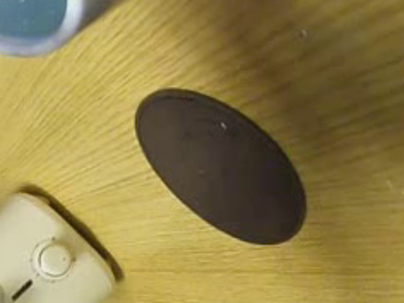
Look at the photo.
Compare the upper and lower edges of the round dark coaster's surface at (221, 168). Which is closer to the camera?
The upper edge.
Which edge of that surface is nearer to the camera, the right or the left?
The right edge.
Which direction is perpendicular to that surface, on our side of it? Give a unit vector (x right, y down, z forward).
x=-0.57, y=0.62, z=-0.53
